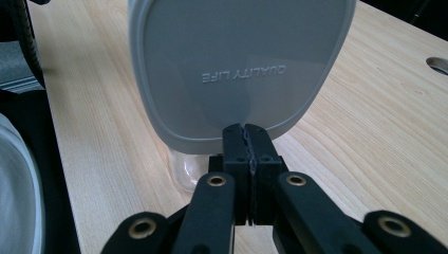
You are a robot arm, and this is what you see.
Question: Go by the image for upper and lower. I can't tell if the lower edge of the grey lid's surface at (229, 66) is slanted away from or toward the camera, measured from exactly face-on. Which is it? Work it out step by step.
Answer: Normal (right, down, forward): [0.32, 0.66, -0.68]
Result: Away.

